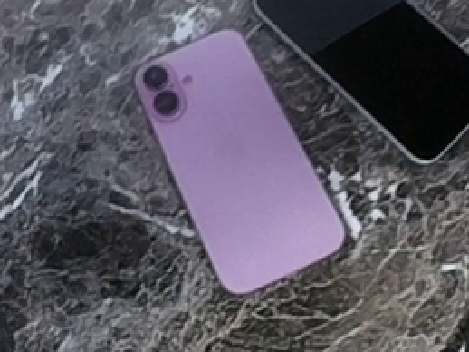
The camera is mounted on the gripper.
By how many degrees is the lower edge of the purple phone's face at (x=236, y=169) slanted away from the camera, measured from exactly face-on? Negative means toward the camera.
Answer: -16
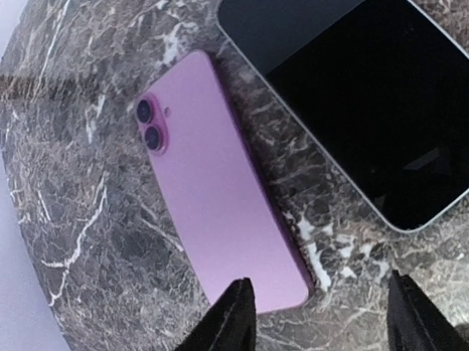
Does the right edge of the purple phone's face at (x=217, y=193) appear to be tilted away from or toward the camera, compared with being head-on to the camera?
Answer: Toward the camera
